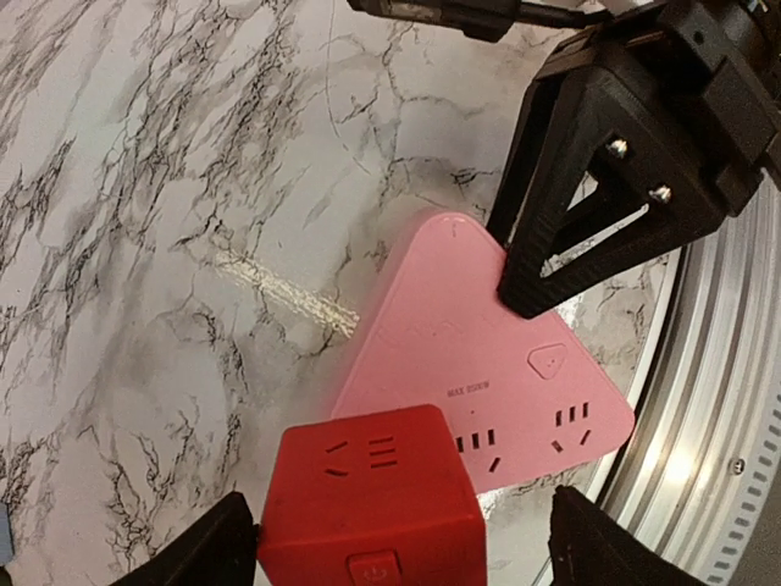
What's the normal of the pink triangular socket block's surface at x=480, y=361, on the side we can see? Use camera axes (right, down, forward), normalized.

(0.07, 0.22, -0.97)

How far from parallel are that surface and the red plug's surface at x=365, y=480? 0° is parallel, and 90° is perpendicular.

88 degrees

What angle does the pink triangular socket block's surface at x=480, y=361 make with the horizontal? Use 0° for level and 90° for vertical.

23 degrees

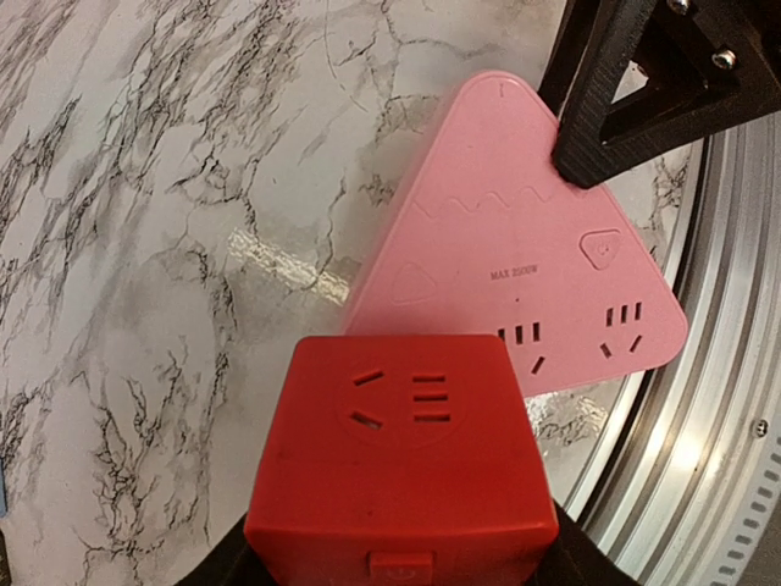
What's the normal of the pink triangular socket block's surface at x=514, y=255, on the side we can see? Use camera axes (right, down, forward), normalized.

(-0.03, 0.35, -0.93)

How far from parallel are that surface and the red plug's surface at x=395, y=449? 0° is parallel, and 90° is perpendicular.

81 degrees

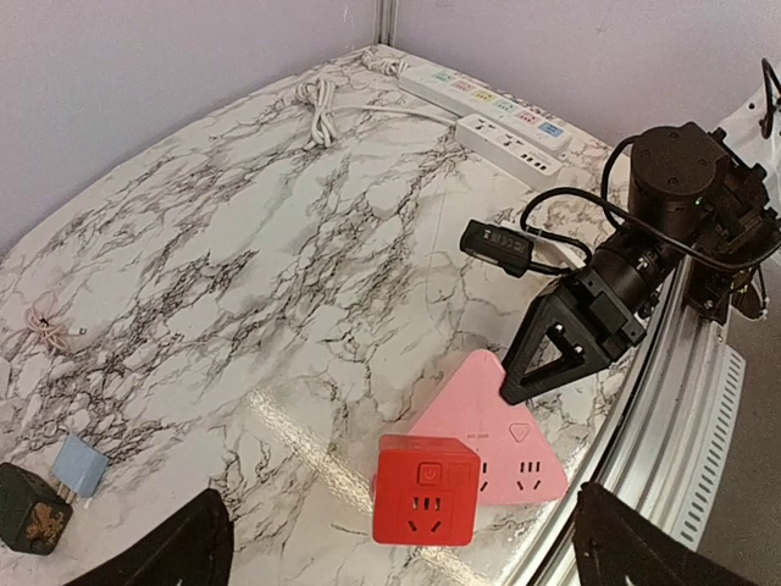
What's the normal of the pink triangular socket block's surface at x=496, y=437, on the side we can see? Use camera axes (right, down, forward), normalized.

(-0.01, -0.22, -0.98)

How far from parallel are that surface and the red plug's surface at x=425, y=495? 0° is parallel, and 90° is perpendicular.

1 degree

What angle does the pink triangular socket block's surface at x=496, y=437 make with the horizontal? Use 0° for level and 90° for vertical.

23 degrees

